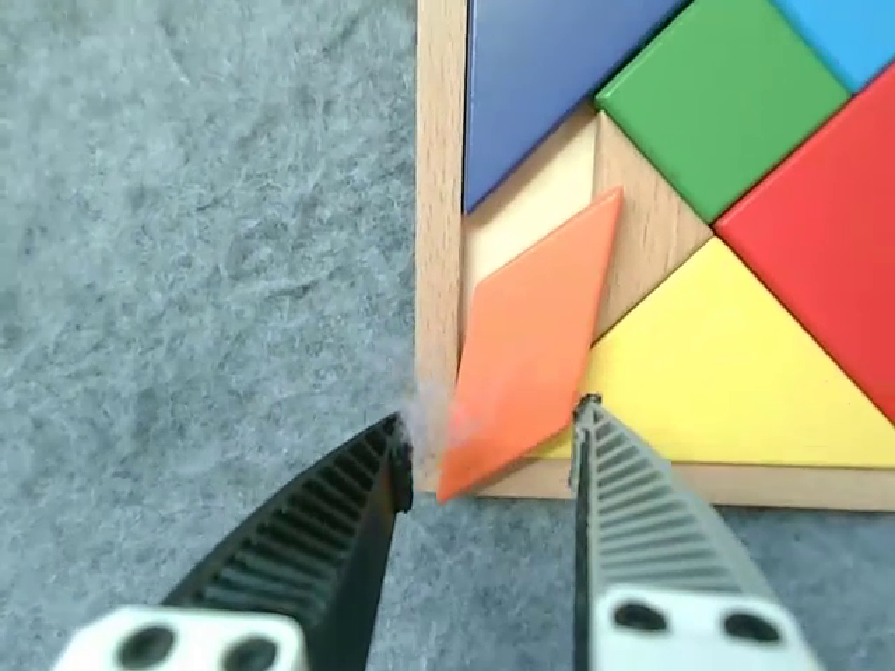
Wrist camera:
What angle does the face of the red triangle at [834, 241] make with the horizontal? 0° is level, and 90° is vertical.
3 degrees
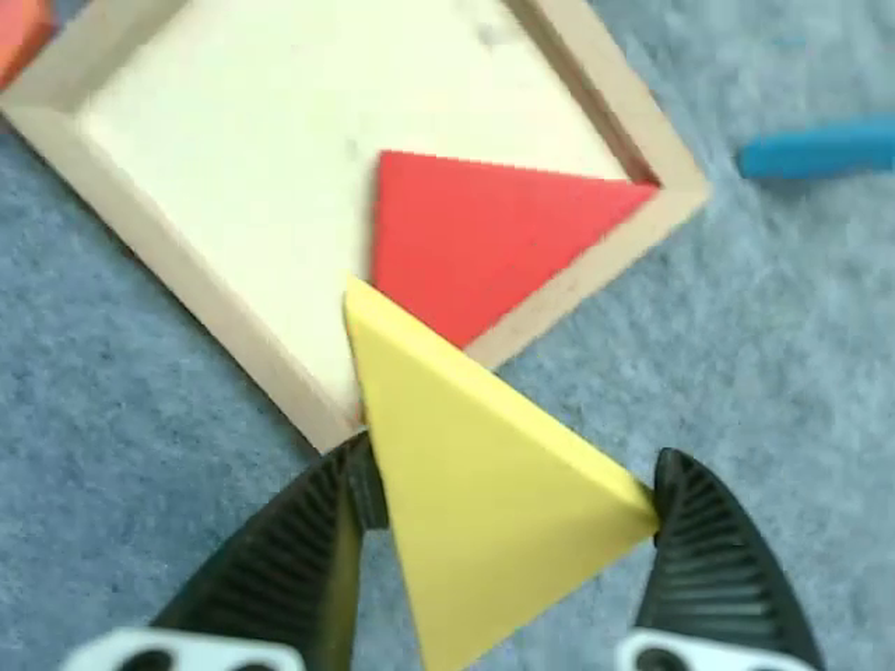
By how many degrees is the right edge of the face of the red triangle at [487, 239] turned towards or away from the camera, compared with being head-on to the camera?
6 degrees away
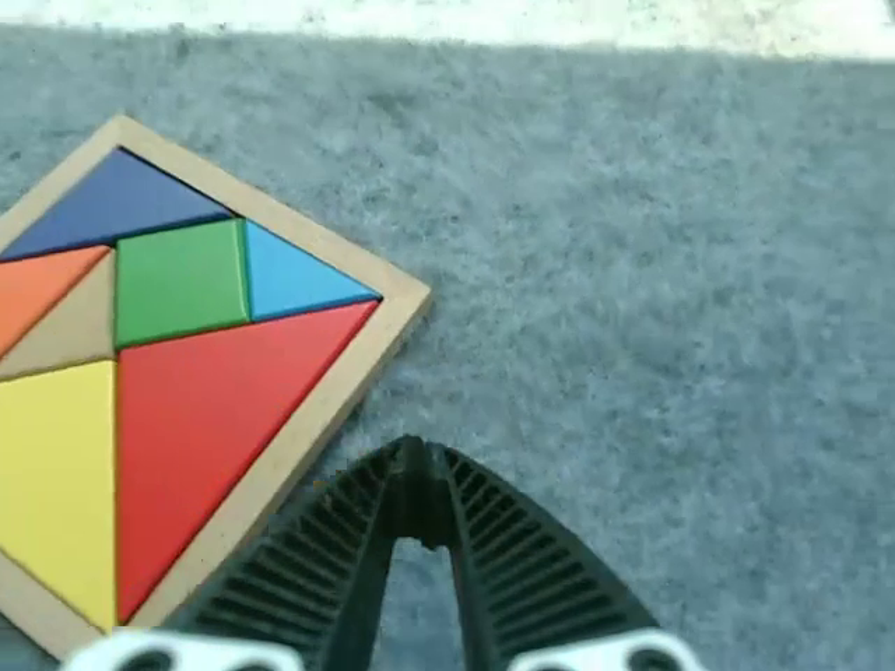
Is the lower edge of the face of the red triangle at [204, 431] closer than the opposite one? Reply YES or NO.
YES
